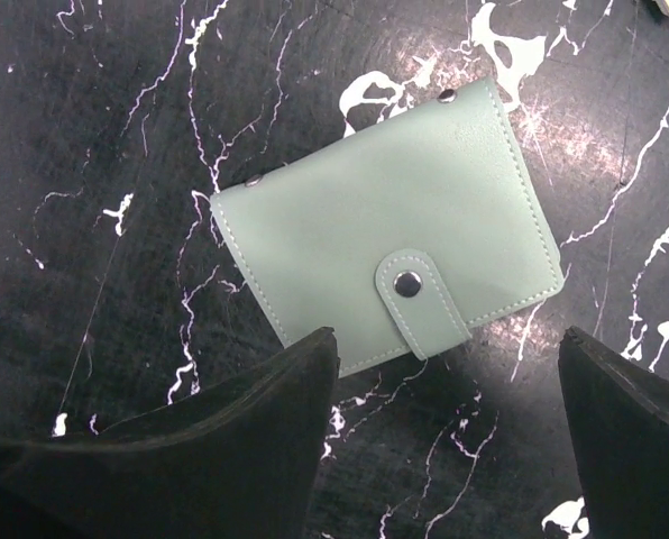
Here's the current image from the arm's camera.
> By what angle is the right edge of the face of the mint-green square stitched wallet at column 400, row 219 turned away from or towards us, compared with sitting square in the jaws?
2 deg away
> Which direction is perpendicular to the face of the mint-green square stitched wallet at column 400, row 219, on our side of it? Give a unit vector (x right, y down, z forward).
x=-0.18, y=0.19, z=-0.97
